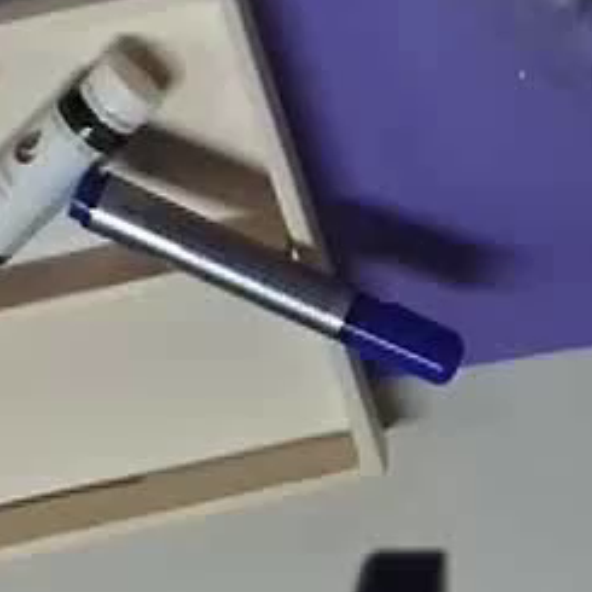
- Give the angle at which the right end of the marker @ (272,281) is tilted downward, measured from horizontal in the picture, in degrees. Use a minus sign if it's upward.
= 25
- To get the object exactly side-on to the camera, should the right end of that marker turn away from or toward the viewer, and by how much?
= Turn it 3 degrees toward the viewer.
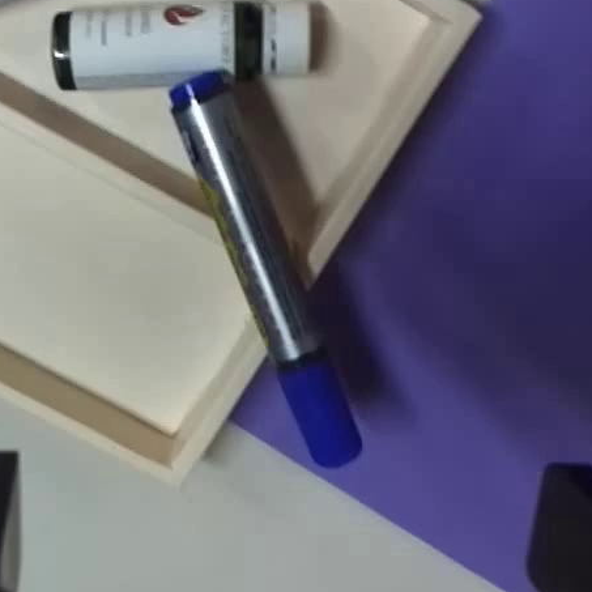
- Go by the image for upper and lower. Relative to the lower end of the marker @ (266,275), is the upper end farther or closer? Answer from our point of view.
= Closer.
